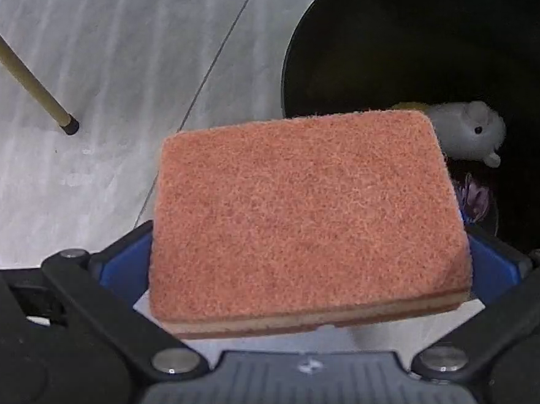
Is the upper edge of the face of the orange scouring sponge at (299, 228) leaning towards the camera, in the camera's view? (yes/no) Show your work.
Normal (right, down, forward): x=-0.08, y=-0.48, z=-0.87
Result: No.
